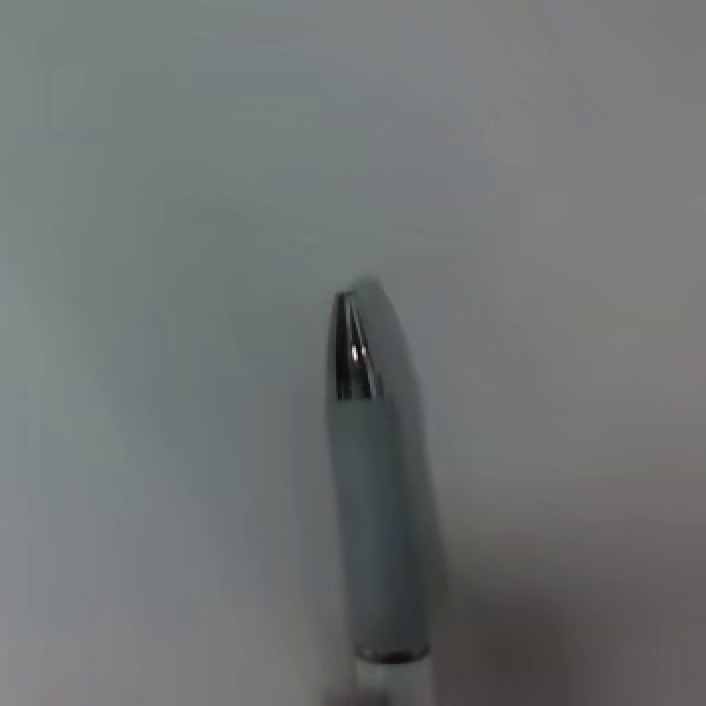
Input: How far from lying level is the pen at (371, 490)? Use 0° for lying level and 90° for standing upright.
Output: 4 degrees
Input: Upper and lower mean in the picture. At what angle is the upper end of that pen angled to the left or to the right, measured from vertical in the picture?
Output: 8 degrees left
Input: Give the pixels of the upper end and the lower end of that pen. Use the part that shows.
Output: (344, 292) and (401, 705)
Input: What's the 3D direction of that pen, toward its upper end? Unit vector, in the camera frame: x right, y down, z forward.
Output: [-0.12, -0.99, -0.05]
